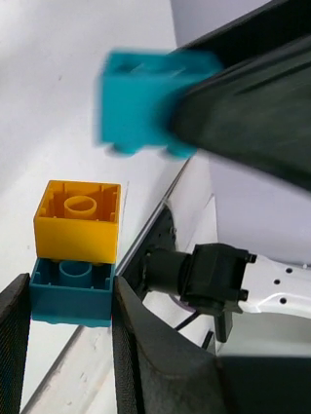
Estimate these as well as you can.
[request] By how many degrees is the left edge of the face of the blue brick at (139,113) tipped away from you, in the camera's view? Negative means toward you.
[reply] 0
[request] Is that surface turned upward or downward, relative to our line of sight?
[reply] Downward
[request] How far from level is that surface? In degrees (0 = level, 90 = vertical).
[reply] 64 degrees
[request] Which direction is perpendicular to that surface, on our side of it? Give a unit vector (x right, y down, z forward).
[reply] x=0.03, y=0.46, z=-0.89
